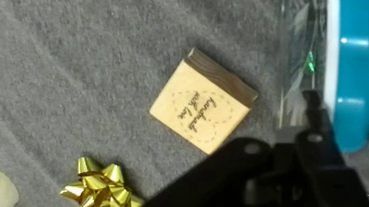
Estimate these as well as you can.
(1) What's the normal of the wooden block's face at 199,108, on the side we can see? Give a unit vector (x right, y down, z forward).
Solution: x=-0.42, y=0.52, z=-0.75
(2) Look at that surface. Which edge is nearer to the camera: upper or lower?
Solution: The upper edge
